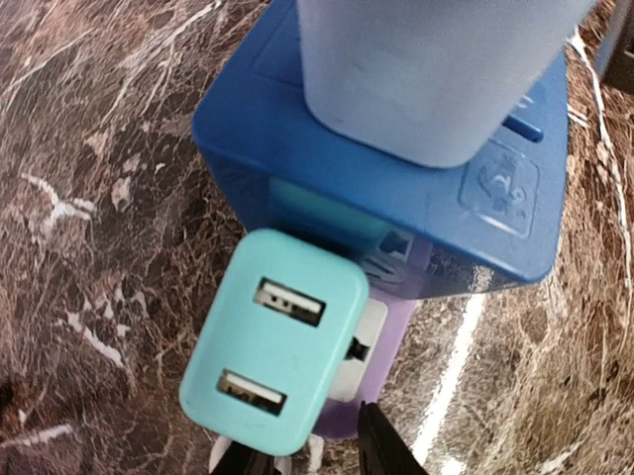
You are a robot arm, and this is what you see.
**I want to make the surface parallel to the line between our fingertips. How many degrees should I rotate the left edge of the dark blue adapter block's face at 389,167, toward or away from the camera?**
turn it away from the camera by 2°

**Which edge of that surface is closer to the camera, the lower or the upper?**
lower

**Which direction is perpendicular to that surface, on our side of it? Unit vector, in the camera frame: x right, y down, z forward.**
x=0.04, y=-0.14, z=-0.99

